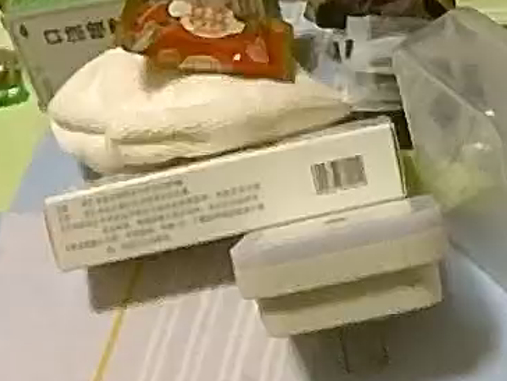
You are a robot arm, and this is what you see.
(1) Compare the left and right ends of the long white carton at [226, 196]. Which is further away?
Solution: left
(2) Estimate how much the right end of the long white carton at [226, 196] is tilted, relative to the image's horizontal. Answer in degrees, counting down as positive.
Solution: -14
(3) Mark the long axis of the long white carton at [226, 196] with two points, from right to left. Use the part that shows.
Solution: [403, 152] and [49, 241]
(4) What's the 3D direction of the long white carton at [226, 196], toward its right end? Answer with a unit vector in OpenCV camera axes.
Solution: (0.97, -0.24, -0.11)
